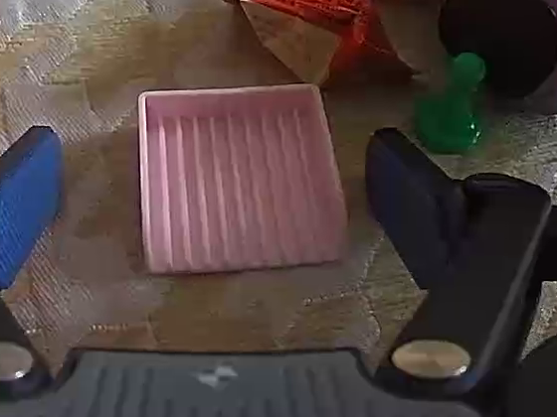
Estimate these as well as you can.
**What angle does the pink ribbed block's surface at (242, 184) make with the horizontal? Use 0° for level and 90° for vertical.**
6 degrees

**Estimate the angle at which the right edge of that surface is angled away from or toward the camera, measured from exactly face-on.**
3 degrees away from the camera

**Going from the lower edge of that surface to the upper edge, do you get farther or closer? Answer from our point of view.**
farther

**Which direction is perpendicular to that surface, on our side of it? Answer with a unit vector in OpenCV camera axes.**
[0.08, -0.43, -0.90]

